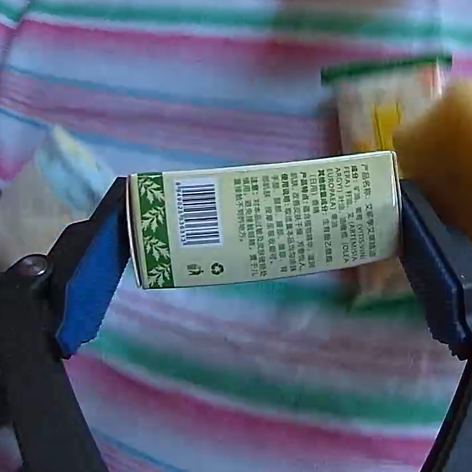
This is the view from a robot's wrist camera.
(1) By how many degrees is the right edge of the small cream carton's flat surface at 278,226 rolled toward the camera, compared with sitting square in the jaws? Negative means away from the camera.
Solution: -4
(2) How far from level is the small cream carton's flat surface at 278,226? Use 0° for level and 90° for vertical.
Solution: 16 deg
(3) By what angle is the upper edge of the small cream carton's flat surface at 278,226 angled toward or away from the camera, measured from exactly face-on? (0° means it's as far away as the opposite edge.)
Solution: away by 3 deg
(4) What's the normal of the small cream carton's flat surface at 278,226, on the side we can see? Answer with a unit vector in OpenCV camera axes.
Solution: [0.01, -0.02, -1.00]
